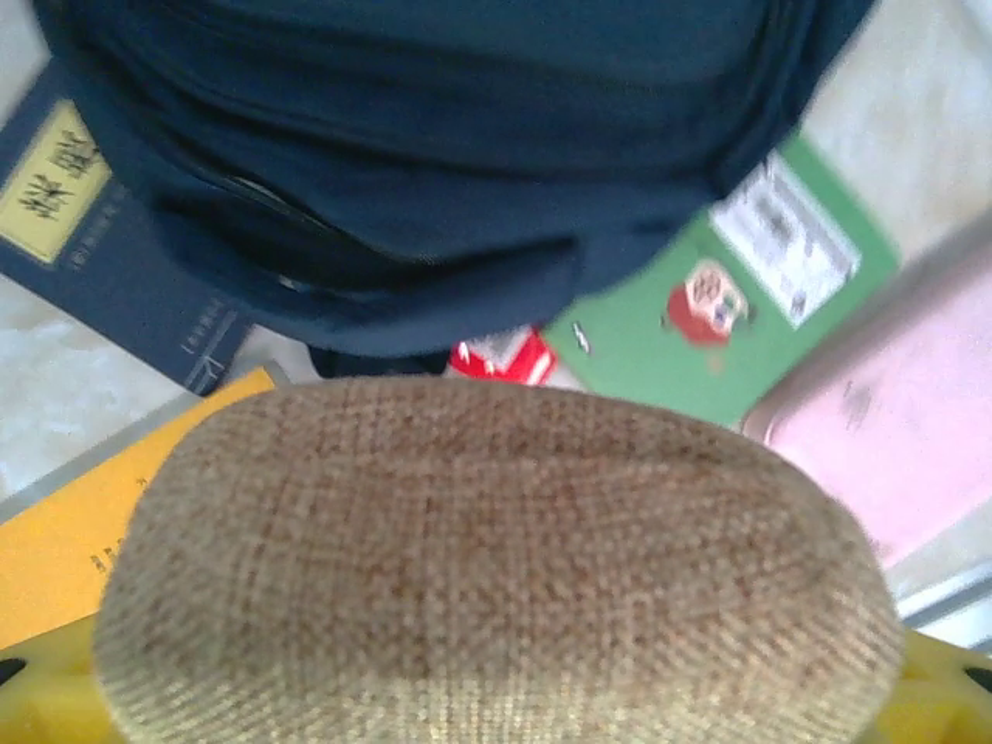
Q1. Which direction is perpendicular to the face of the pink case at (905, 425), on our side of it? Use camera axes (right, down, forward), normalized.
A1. (0.03, 0.04, -1.00)

